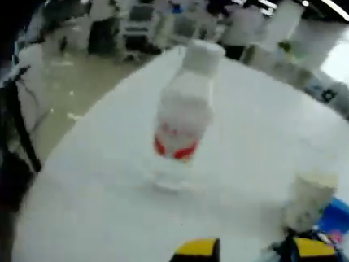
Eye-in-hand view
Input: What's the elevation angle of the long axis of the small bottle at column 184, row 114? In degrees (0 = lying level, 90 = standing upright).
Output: 82°.
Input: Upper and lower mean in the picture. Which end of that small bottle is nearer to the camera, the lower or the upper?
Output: The upper end.
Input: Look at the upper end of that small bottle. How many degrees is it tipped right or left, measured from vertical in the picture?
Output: 15° right.
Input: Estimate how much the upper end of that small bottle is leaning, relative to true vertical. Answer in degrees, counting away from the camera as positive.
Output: 7
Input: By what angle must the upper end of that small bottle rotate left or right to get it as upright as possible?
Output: Turn it 1° right.
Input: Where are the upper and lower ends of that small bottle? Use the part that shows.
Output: column 208, row 42 and column 170, row 188
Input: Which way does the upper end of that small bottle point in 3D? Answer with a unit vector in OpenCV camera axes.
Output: [0.16, -0.84, -0.52]
